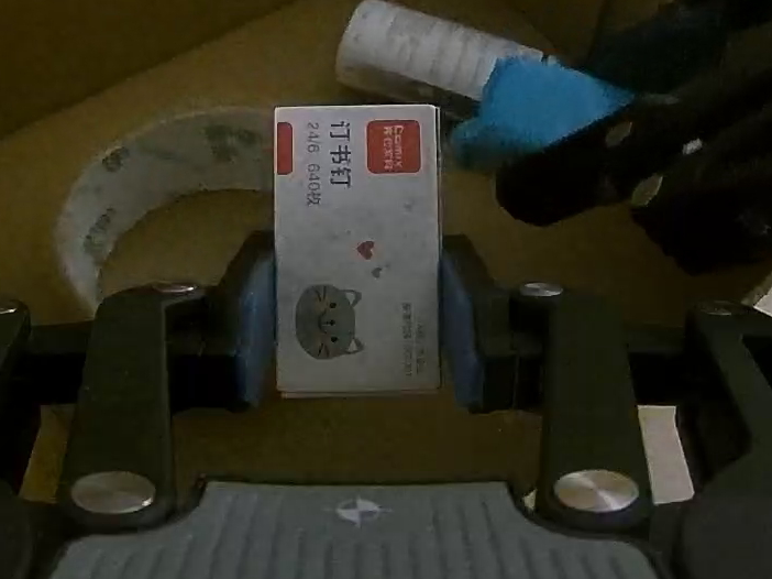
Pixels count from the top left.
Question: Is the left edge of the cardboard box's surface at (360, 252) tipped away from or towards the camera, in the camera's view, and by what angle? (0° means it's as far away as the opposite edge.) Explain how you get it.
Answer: Normal (right, down, forward): [0.04, 0.02, -1.00]
Result: 1° towards the camera

